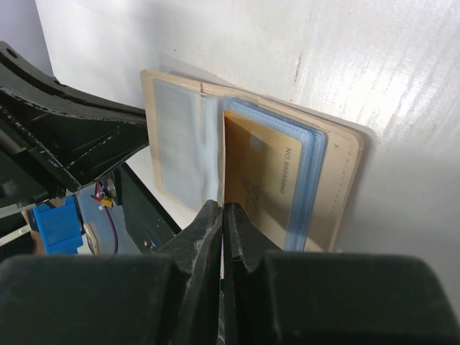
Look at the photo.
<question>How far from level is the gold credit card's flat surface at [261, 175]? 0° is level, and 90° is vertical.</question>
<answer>1°</answer>
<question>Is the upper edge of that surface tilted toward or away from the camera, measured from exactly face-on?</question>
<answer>Toward</answer>
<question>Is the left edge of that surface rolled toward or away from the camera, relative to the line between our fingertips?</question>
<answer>Away</answer>
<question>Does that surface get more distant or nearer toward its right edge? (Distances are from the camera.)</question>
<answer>Nearer</answer>
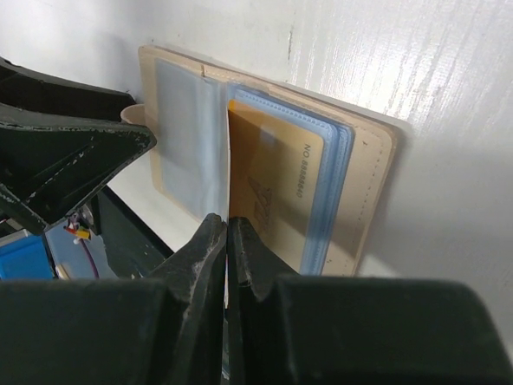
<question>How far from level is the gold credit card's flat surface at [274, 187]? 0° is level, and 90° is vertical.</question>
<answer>5°</answer>
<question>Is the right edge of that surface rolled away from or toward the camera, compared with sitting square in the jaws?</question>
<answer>Toward</answer>
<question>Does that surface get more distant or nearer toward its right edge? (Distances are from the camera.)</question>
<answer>Nearer</answer>
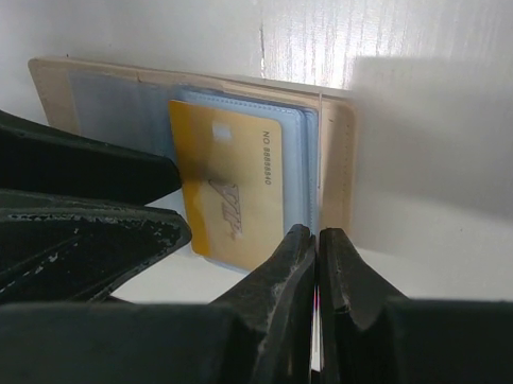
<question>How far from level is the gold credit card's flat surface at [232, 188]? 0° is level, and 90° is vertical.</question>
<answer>1°</answer>
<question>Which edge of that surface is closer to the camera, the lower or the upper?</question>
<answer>The upper edge</answer>
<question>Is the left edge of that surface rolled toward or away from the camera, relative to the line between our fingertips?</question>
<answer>Away</answer>
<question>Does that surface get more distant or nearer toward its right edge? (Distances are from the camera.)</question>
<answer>Nearer</answer>
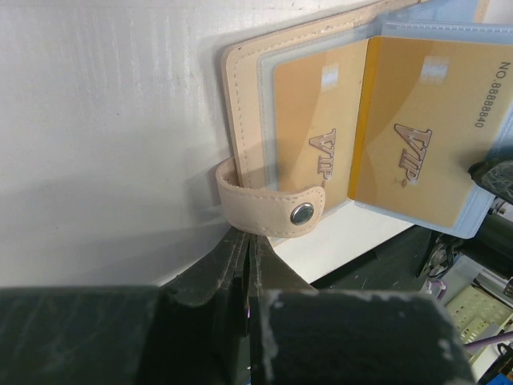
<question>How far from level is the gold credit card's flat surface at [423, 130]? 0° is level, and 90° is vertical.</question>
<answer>67°</answer>
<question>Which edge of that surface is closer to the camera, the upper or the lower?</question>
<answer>The upper edge</answer>
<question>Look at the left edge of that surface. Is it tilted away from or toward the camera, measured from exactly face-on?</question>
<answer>Away</answer>
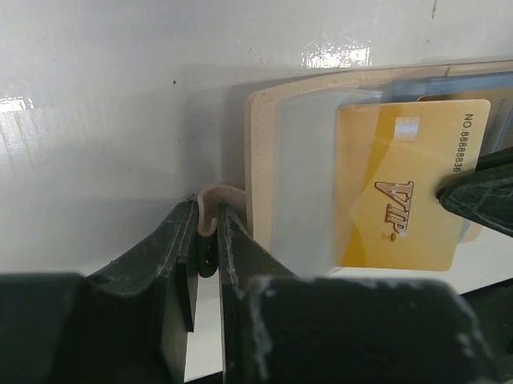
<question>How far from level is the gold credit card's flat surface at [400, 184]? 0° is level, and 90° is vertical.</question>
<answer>27°</answer>
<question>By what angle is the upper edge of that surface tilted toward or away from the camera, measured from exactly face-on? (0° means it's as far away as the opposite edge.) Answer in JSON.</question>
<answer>{"direction": "toward", "degrees": 27}</answer>
